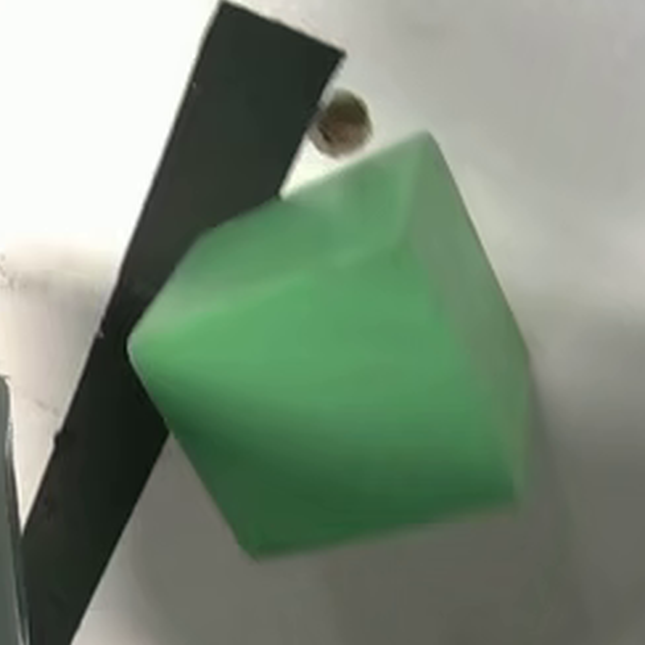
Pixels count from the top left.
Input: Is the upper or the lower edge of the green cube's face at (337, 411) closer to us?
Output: Upper
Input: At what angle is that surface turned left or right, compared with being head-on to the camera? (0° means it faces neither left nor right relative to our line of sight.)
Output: 10 deg left
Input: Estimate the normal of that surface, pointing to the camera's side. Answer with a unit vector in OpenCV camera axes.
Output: x=-0.15, y=0.42, z=-0.89
